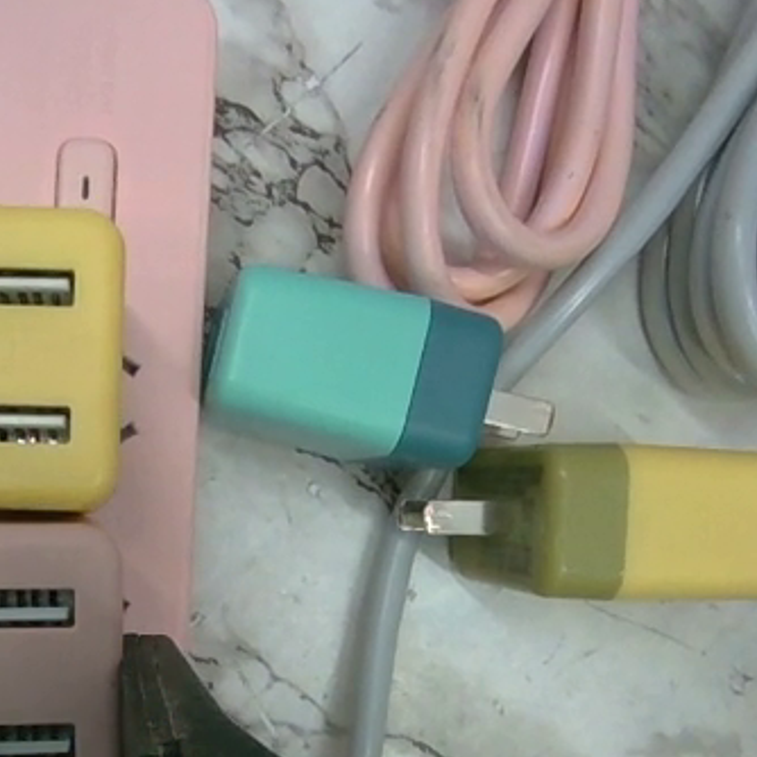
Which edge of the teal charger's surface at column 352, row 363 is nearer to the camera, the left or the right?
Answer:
the left edge
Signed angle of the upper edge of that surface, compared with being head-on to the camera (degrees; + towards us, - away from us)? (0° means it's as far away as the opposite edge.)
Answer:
-7
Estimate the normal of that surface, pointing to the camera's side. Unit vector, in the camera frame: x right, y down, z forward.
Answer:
[0.25, -0.11, -0.96]
